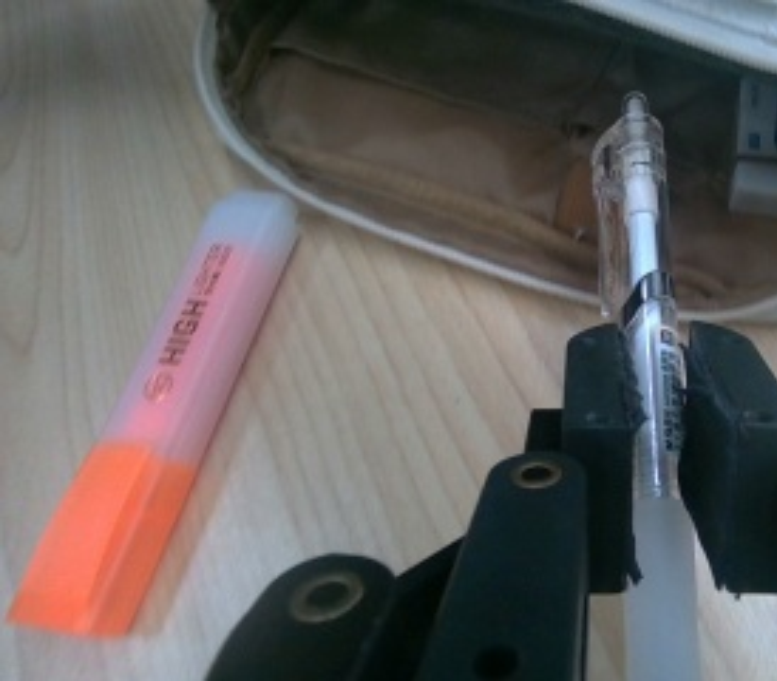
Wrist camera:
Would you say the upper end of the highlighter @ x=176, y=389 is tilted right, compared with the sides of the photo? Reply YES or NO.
YES
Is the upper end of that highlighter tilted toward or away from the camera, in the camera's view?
away
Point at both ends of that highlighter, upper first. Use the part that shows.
x=267, y=188 and x=64, y=633
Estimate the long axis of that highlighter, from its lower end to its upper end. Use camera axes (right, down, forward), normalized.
(0.27, -0.91, 0.32)
